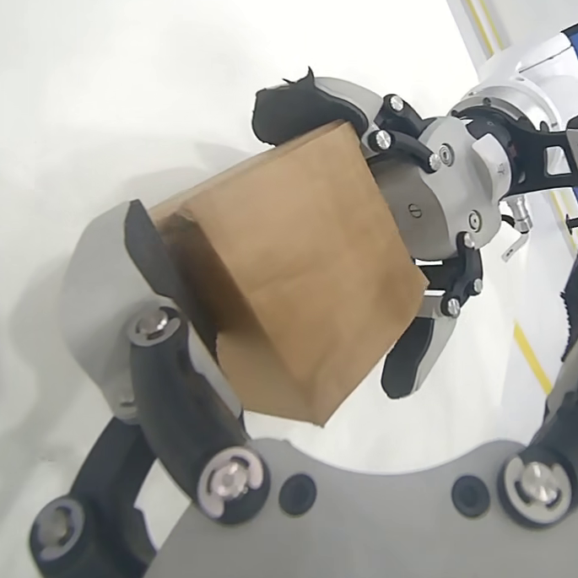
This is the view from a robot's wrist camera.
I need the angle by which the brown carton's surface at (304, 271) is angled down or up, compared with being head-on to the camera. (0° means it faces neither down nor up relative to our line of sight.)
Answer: up by 4 degrees
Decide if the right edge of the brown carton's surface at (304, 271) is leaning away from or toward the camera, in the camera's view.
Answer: away
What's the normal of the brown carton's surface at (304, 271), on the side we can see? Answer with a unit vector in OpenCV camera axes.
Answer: (0.52, -0.02, -0.85)
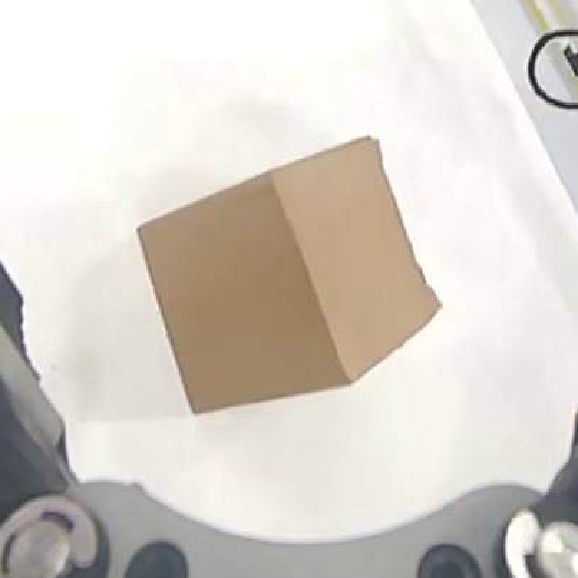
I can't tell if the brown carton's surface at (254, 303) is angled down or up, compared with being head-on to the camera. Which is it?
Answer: down
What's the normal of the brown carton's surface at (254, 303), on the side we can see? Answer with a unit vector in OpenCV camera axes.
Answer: (-0.53, 0.34, -0.78)
